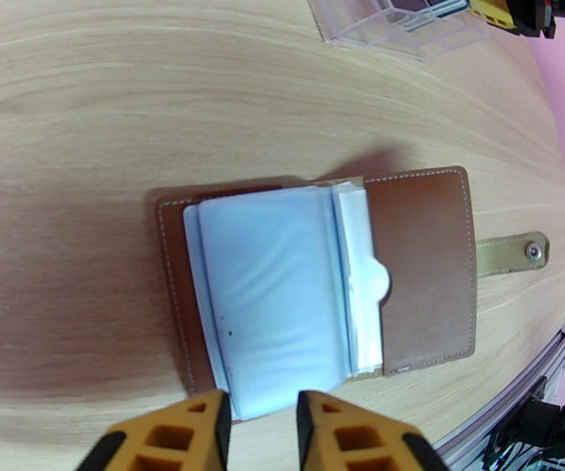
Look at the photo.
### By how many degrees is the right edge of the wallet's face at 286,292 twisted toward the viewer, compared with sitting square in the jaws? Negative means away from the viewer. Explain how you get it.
Normal (right, down, forward): [0.42, -0.03, -0.91]
Line between the fingertips: [1.00, 0.01, 0.08]
Result: -20

